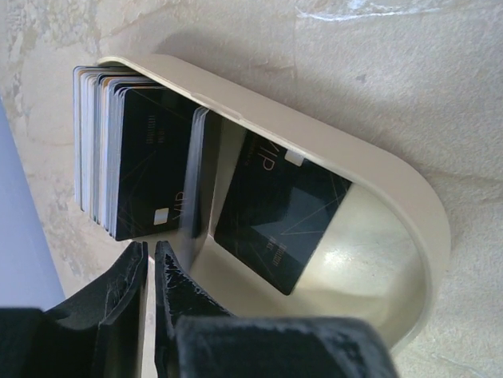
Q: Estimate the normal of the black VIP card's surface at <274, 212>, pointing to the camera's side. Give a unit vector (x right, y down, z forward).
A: (-0.53, 0.31, -0.79)
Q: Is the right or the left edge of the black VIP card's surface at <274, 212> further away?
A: Left.
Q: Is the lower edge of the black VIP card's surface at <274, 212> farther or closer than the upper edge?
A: Farther.
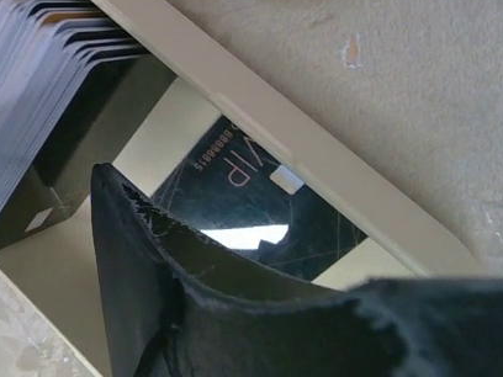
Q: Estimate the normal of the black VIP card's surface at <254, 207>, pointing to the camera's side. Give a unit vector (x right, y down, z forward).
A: (-0.21, 0.39, -0.90)
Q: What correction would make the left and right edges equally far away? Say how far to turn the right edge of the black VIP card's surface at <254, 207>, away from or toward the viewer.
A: Turn it away from the viewer by 13°.
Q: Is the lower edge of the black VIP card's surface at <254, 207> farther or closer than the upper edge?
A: Farther.
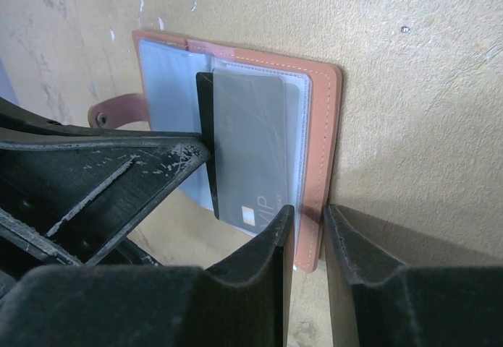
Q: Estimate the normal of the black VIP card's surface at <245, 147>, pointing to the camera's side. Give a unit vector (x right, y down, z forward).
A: (-0.65, 0.32, -0.69)
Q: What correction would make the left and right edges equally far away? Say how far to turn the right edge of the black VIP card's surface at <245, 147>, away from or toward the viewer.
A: Turn it away from the viewer by 43°.
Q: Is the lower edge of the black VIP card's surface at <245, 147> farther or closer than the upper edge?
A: Farther.
